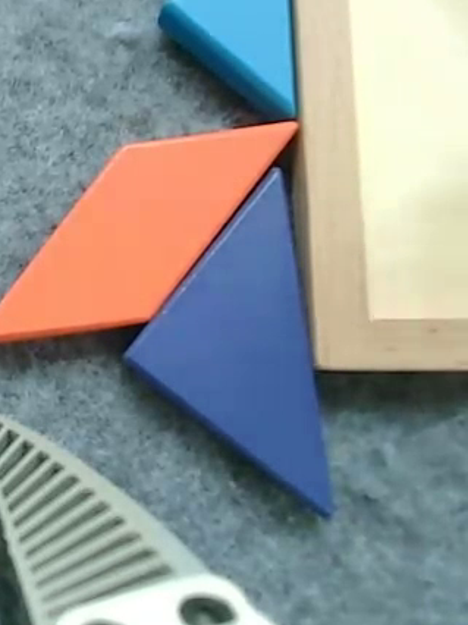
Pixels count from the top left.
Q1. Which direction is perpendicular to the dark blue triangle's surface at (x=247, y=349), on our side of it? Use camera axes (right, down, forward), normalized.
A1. x=0.26, y=-0.12, z=-0.96

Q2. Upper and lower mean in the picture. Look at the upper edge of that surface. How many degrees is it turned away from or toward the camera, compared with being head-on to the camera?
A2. away from the camera by 4°

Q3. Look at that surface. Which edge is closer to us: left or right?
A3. the left edge

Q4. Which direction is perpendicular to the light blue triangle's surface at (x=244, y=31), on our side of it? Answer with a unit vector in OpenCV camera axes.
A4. x=0.26, y=-0.09, z=-0.96

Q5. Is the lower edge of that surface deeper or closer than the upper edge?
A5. closer

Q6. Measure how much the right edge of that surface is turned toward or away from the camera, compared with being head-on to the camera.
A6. away from the camera by 15°

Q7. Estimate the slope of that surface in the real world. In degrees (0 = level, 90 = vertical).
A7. 2°

